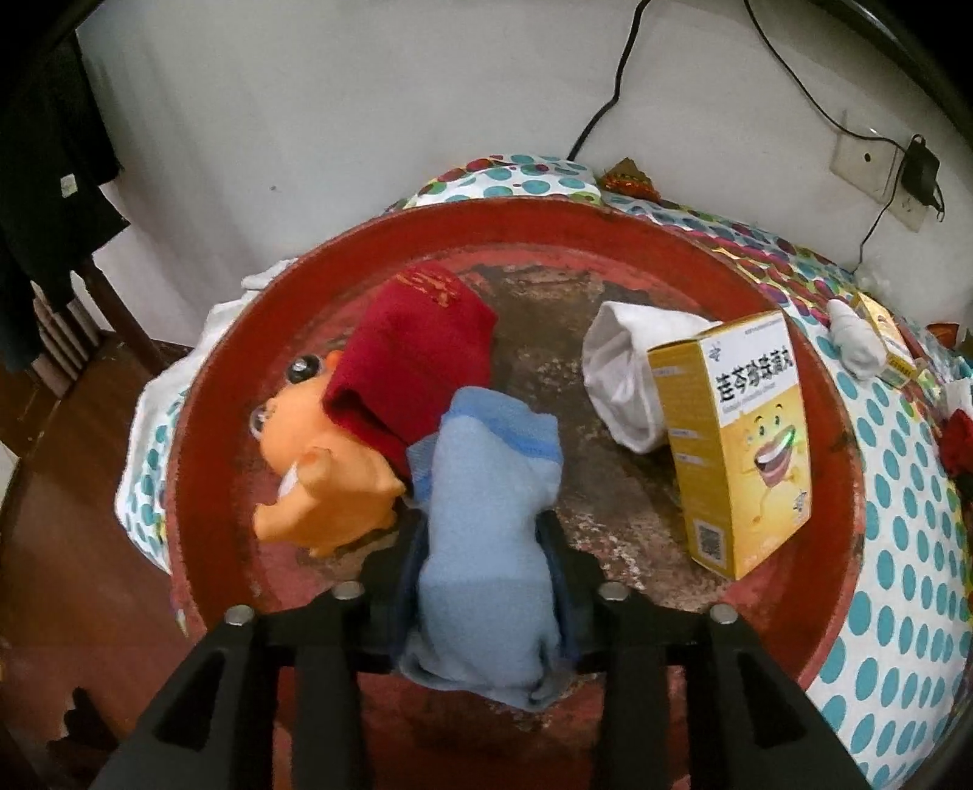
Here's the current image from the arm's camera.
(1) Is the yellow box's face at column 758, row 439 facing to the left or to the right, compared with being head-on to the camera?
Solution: Right.
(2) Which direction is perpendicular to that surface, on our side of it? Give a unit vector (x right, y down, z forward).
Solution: [0.15, -0.03, -0.99]
